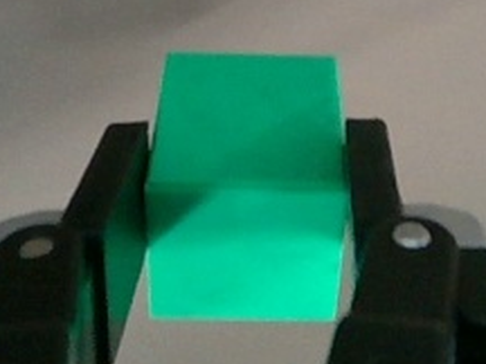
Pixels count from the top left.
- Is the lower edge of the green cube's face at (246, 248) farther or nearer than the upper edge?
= farther
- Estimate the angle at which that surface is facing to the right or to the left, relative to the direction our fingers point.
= left by 3 degrees
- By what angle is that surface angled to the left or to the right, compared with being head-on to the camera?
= left by 8 degrees
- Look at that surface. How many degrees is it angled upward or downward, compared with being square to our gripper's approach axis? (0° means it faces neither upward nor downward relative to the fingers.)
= down by 17 degrees
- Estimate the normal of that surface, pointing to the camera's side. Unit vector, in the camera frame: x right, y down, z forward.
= [-0.10, 0.70, -0.71]
